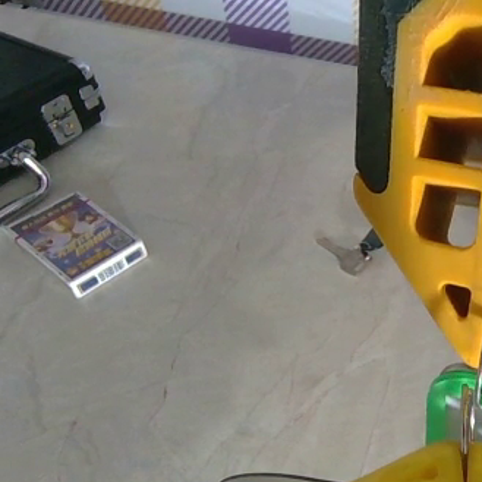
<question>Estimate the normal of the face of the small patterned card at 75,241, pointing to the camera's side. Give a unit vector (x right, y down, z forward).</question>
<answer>[-0.15, -0.67, -0.73]</answer>
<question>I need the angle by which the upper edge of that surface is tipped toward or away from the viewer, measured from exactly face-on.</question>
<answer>45° away</answer>
